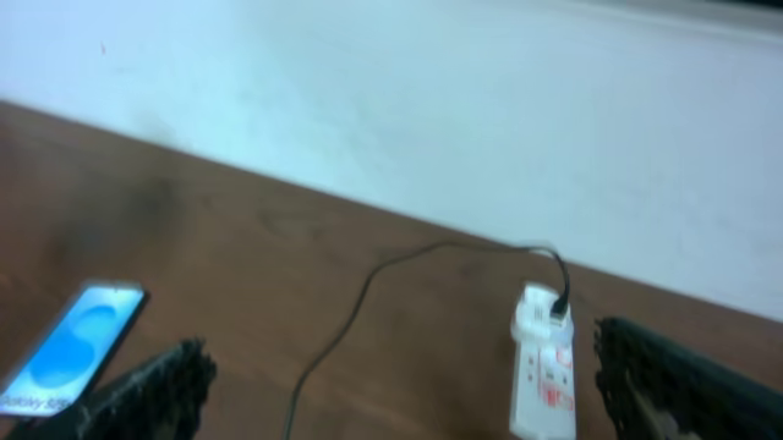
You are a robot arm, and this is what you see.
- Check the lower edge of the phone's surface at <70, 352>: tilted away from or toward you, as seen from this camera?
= toward me
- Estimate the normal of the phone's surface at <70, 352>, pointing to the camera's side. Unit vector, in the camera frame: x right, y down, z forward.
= [0.08, -0.76, -0.65]
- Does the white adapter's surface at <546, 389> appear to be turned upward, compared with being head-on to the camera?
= yes
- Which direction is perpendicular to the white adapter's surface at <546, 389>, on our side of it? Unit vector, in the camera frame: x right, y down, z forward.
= [0.05, -0.78, -0.62]
